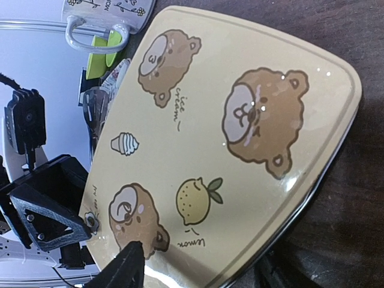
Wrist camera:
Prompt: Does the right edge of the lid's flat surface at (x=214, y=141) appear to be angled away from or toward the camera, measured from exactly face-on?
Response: Toward.

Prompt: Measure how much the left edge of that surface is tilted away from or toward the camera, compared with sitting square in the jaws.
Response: Away by 33°.

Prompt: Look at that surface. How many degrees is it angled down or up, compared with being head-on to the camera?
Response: Up by 4°.

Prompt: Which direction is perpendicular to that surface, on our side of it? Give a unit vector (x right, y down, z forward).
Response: (-0.56, -0.05, -0.82)

